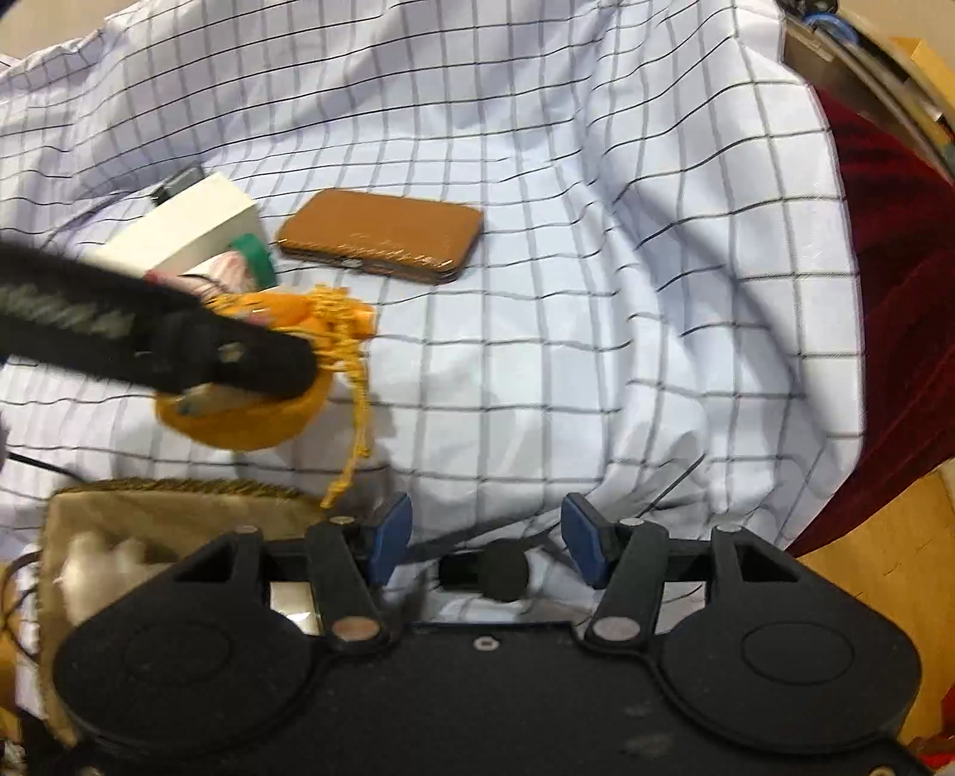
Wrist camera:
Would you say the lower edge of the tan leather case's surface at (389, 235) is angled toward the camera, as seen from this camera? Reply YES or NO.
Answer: YES
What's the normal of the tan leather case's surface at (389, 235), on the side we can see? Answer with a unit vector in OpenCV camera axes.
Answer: (0.01, -0.53, -0.85)
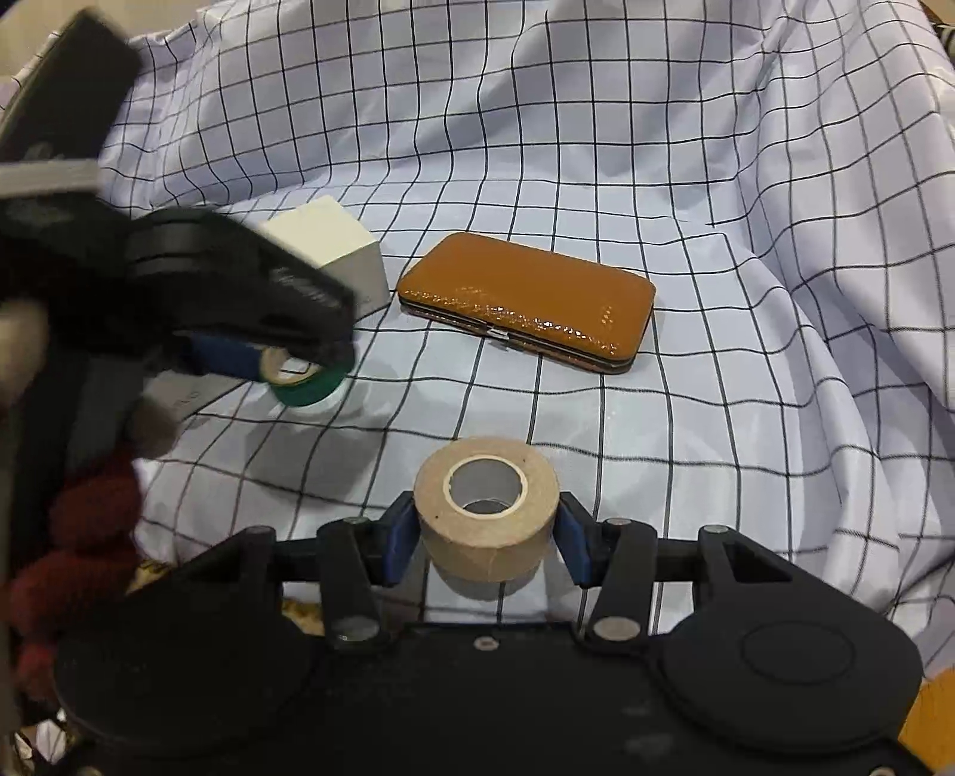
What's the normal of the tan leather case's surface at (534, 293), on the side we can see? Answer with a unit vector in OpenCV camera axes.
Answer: (-0.09, -0.60, -0.79)
